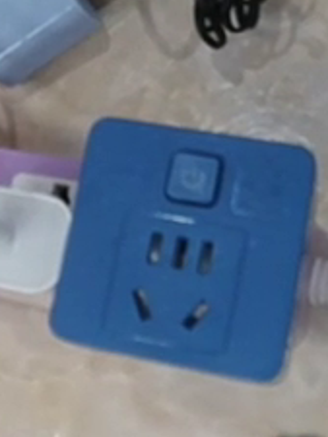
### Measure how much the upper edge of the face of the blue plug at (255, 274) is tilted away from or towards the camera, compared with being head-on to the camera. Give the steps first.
Normal (right, down, forward): x=-0.14, y=-0.17, z=-0.97
Result: 7 deg away

